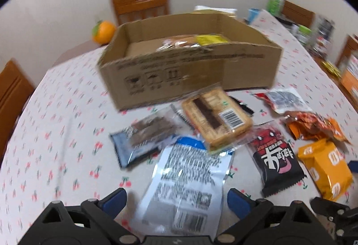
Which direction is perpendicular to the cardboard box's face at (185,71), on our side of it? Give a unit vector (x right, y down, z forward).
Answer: [0.19, 0.74, -0.65]
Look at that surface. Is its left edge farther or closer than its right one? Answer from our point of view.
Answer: Closer
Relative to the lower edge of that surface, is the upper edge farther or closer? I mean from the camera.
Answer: Closer
